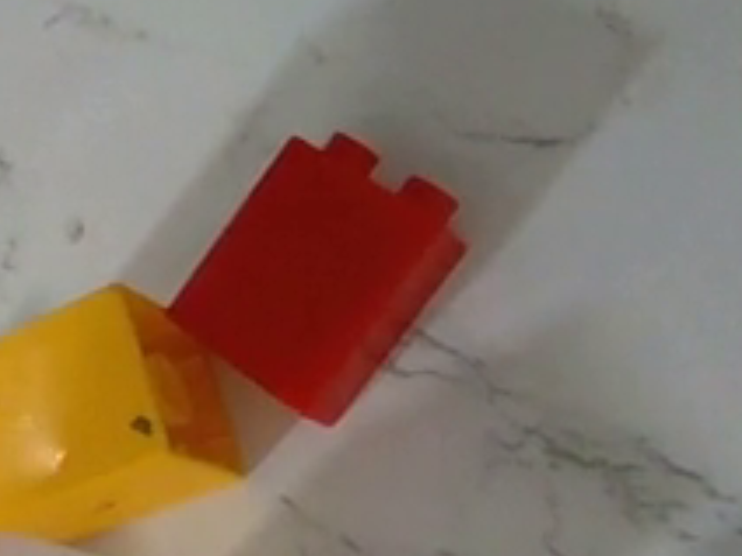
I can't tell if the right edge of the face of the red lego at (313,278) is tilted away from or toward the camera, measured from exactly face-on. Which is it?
toward the camera
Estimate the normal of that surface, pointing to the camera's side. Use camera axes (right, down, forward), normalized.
(-0.29, -0.23, -0.93)
